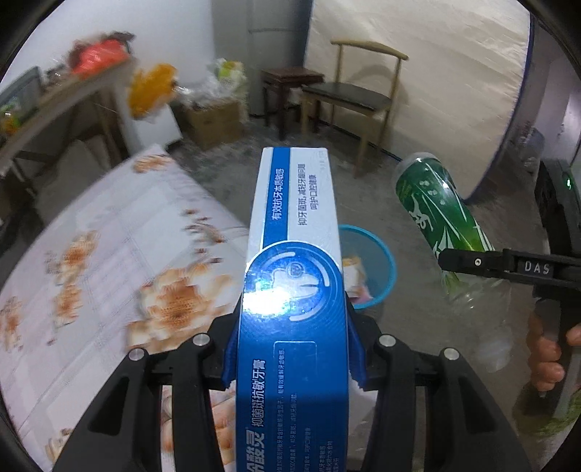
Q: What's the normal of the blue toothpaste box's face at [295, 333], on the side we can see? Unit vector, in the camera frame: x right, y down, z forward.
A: x=-0.01, y=-0.60, z=-0.80
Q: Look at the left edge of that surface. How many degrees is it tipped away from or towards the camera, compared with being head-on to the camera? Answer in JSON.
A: {"direction": "none", "degrees": 0}
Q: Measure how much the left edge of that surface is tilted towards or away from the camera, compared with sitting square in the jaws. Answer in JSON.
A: {"direction": "away", "degrees": 2}
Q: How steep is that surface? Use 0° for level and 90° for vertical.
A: 3 degrees.
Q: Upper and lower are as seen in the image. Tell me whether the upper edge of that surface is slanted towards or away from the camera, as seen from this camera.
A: Away.
